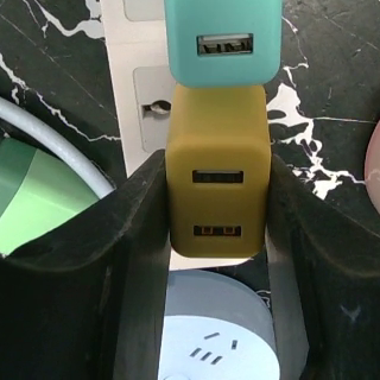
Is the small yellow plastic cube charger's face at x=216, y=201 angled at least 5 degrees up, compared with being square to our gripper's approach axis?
Yes.
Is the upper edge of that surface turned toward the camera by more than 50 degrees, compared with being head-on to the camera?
No.
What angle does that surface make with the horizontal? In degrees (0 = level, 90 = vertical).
7 degrees.
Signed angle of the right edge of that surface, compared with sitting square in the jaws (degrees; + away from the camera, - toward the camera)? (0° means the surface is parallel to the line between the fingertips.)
-2
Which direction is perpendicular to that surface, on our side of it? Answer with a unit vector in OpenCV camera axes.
x=-0.10, y=0.62, z=-0.78
